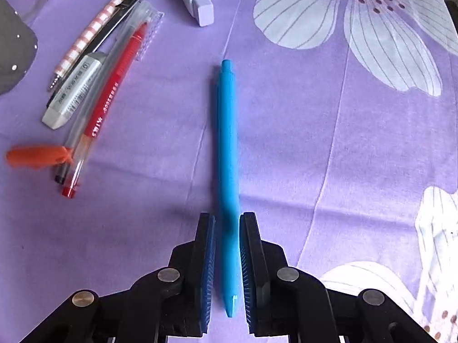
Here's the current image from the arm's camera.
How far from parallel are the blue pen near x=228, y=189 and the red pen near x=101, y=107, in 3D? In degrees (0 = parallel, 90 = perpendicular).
18 deg
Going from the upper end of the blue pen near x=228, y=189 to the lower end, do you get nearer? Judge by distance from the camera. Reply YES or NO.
YES
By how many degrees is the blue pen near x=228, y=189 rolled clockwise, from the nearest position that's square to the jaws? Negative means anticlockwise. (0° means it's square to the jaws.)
-2
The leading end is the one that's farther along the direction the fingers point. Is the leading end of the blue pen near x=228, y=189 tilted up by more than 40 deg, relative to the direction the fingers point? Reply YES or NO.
YES
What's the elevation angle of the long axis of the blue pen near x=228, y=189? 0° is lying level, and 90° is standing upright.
1 deg
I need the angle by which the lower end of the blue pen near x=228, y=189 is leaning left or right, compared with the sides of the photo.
2 deg right
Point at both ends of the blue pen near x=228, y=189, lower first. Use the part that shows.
x=232, y=317 and x=225, y=60
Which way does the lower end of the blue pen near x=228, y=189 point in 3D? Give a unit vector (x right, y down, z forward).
x=0.03, y=0.97, z=-0.25
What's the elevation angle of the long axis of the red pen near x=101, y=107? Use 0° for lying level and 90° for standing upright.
0 deg
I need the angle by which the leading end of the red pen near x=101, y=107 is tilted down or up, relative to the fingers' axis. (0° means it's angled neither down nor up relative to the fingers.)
58 deg up
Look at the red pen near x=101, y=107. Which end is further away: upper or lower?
the upper end
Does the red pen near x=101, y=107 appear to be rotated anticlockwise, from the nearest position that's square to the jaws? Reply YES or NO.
NO
